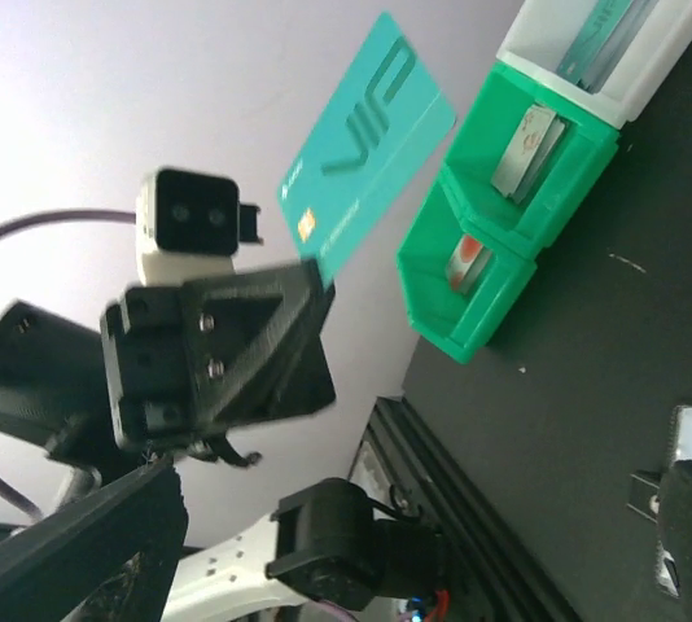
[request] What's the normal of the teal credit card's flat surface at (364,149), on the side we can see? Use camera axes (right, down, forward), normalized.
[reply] [-0.78, 0.03, -0.63]
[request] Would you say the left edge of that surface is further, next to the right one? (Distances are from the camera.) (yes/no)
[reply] yes
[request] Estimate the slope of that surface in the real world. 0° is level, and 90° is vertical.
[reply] 31°
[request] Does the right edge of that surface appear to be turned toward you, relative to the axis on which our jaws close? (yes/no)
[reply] yes
